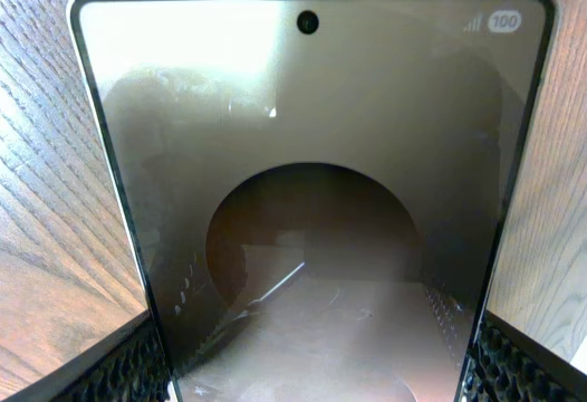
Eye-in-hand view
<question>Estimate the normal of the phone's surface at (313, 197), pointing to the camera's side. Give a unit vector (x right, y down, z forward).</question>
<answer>[-0.09, 0.42, -0.90]</answer>
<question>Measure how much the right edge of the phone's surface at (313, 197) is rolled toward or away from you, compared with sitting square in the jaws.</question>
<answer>Toward by 1°</answer>
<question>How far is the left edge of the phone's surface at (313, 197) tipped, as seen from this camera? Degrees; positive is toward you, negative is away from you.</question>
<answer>-3</answer>
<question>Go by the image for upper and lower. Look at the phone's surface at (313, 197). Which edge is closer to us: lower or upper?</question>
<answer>Upper</answer>
